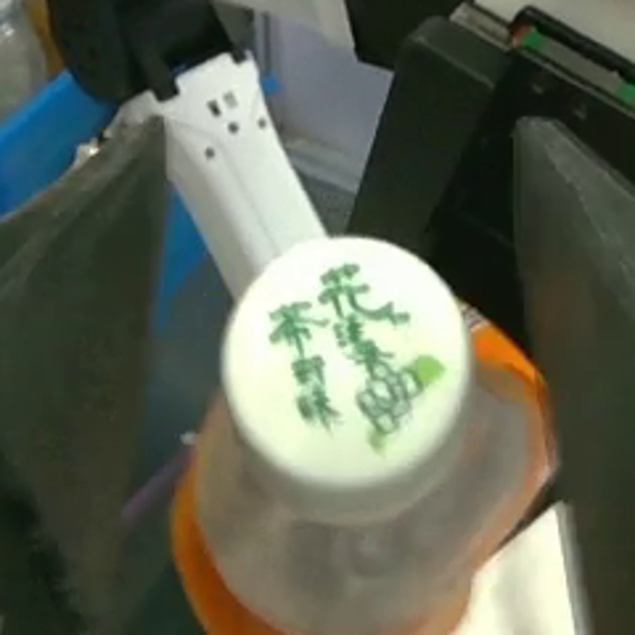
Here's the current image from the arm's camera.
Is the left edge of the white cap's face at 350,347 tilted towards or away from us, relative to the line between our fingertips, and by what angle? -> Towards by 3°.
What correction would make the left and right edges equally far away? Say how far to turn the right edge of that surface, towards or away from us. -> Turn it towards us by 1°.
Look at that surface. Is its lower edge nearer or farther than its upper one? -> Nearer.
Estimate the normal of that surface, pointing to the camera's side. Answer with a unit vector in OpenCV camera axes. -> [-0.01, -0.56, -0.83]
